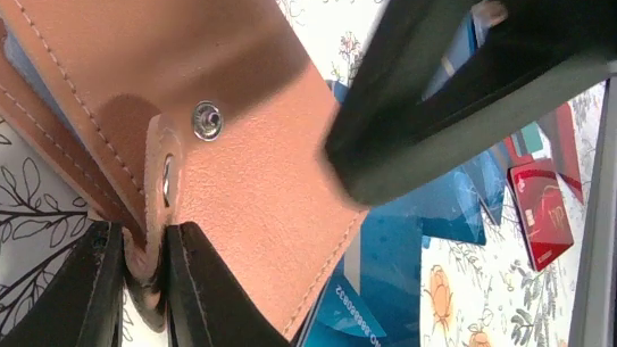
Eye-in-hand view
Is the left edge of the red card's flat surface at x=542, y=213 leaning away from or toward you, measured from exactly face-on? Toward.
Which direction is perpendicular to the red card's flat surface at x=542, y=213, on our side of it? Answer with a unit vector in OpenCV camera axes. (0.82, -0.10, -0.56)
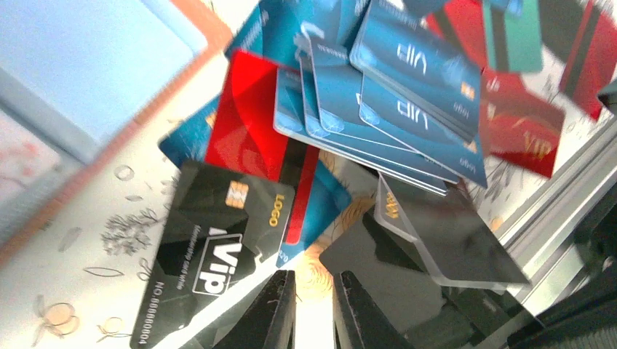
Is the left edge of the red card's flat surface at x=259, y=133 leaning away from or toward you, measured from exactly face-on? Toward.
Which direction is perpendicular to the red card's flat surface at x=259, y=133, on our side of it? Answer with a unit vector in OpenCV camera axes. (0.32, -0.01, -0.95)
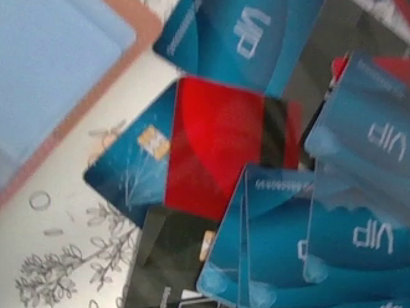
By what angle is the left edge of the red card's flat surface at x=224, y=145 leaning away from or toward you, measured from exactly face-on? 20 deg toward.
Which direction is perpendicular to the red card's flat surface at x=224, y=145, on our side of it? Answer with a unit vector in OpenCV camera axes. (0.29, -0.22, -0.93)
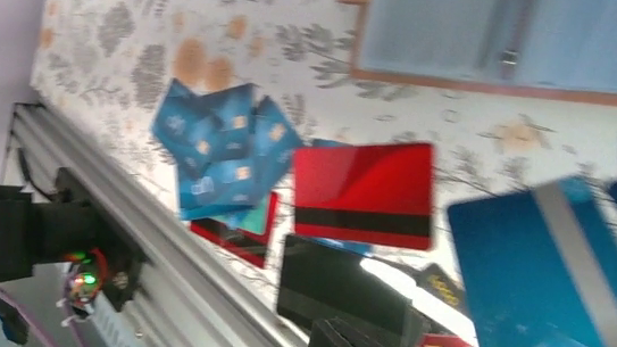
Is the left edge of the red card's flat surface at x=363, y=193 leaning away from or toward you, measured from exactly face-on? Away.
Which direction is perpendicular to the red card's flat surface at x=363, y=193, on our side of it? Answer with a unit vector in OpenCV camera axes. (-0.61, -0.03, -0.80)
